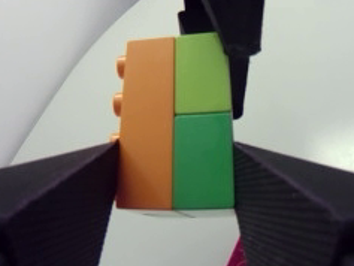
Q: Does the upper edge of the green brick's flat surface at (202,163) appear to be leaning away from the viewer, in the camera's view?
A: yes
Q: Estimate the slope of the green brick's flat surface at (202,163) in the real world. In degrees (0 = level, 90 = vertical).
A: 30°
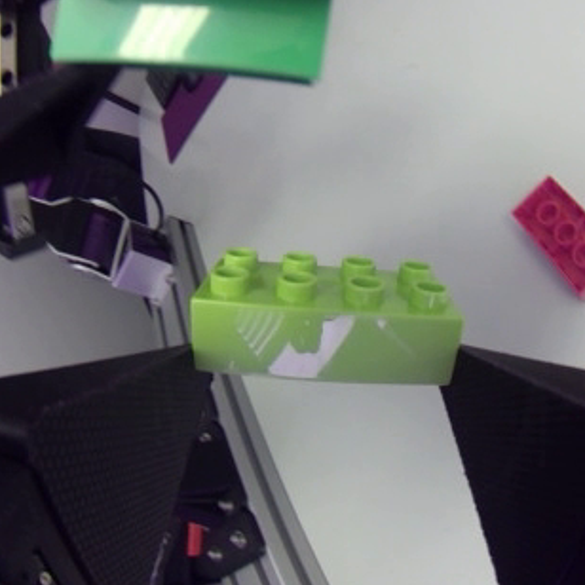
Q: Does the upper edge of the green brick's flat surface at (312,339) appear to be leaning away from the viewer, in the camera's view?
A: no
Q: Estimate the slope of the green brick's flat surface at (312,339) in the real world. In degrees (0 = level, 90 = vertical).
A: 55°
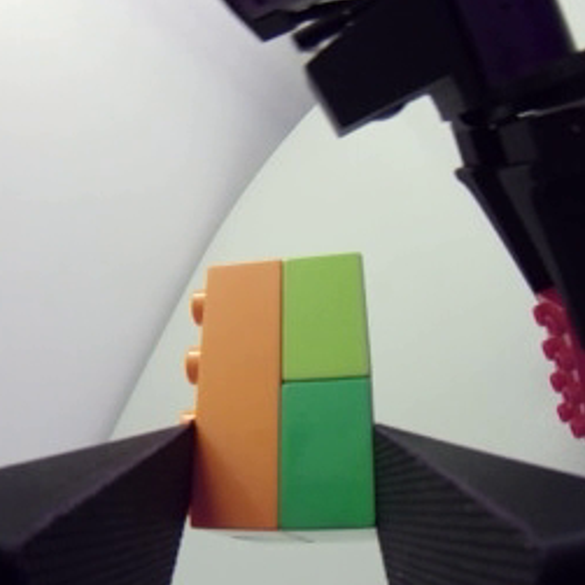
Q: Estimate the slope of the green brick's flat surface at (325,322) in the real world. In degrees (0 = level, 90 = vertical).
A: 43°
